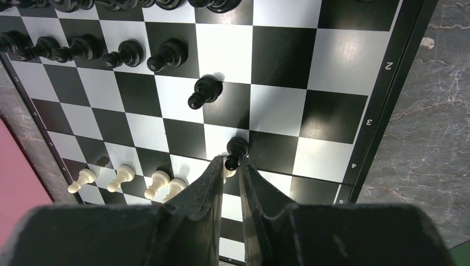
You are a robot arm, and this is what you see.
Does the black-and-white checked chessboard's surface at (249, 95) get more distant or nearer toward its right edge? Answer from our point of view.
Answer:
nearer
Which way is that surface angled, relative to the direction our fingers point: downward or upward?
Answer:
upward
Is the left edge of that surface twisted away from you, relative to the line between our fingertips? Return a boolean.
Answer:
true
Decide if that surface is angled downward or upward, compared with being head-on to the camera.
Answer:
downward
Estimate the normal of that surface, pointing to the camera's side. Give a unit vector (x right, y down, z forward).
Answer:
(-0.27, 0.53, -0.81)
